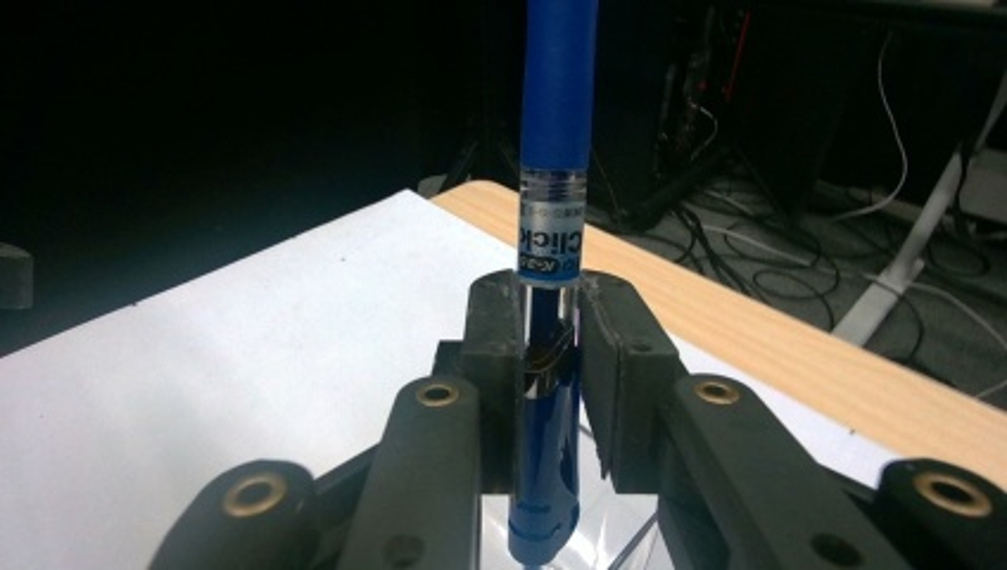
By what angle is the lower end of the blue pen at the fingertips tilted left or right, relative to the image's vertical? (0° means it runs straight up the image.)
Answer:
left by 1 deg
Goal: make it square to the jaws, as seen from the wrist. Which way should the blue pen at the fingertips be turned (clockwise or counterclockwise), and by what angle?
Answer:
0 deg
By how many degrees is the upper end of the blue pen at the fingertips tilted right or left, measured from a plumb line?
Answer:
left by 6 deg
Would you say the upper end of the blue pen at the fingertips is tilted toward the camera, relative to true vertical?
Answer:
nope
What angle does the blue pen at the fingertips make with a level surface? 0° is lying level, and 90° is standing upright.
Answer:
61 deg
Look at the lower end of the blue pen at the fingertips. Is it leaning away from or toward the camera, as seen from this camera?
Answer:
away
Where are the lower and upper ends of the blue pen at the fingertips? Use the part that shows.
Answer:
(547, 566) and (560, 0)
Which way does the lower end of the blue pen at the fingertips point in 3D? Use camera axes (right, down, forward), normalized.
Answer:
x=-0.01, y=0.98, z=0.17
